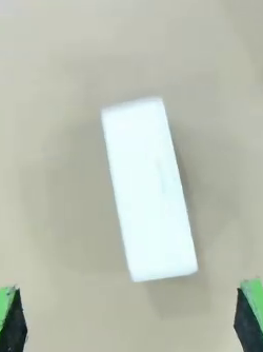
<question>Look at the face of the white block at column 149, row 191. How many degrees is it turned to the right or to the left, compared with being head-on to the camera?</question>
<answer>To the left by 2 degrees.</answer>
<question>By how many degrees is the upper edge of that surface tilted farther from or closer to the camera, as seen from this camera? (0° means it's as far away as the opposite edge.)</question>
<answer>Farther from the camera by 7 degrees.</answer>
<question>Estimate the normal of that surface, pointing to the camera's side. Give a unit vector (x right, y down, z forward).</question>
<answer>[-0.09, -0.17, -0.98]</answer>
